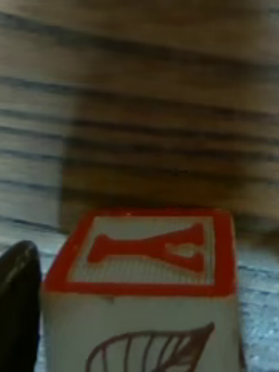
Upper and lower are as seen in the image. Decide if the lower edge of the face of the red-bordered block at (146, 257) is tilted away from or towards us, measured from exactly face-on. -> towards us
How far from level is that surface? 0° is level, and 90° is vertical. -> 88 deg
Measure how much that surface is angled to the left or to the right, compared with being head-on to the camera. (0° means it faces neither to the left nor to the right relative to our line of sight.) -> 4 deg to the left
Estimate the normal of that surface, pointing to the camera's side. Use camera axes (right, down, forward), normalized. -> [-0.04, -0.91, -0.40]
